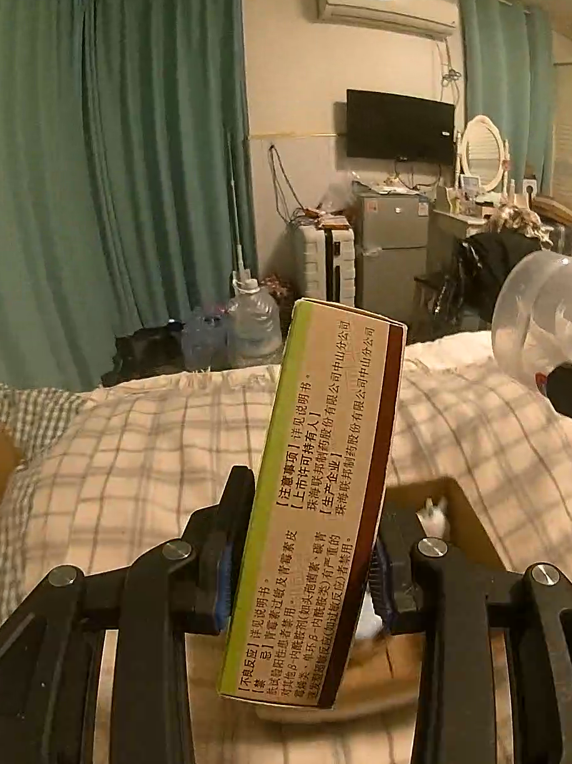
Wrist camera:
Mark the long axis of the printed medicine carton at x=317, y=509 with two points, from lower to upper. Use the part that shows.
x=274, y=707 and x=353, y=305
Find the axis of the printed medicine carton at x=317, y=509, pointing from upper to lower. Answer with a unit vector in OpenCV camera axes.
x=-0.20, y=0.94, z=-0.27
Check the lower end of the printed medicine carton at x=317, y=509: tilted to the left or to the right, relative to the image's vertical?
Left
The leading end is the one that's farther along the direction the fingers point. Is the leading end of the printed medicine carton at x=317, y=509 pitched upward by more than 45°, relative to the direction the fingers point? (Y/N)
Y
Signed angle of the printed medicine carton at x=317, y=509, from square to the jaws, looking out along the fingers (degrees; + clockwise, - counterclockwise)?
13
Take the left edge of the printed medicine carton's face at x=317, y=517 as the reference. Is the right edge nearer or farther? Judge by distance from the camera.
Farther
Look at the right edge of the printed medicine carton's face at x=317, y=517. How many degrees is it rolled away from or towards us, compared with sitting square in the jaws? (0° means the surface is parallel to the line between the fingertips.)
6° away
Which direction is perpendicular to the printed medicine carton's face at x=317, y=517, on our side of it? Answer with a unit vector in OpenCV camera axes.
x=0.08, y=-0.25, z=-0.96
